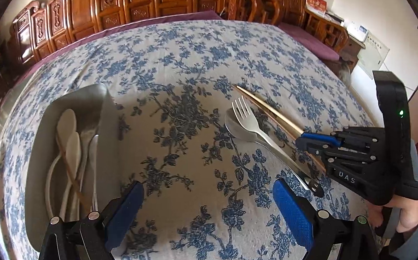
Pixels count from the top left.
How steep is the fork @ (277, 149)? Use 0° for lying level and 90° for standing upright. 0 degrees.
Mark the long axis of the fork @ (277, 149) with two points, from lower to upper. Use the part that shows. (320, 197) and (230, 104)
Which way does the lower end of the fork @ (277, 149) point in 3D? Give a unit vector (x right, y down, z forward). (0.61, 0.67, -0.43)
